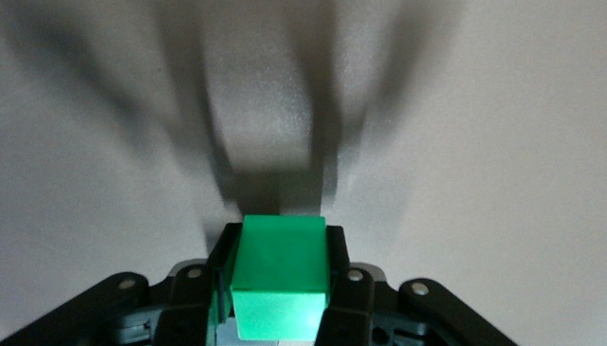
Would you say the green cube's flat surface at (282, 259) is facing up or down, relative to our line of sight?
Up
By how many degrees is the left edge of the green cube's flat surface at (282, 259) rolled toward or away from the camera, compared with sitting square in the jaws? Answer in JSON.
{"direction": "toward", "degrees": 3}
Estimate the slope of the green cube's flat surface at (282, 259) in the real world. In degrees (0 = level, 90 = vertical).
88 degrees
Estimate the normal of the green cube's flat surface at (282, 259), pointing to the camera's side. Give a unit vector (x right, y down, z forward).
x=0.03, y=-0.73, z=-0.68
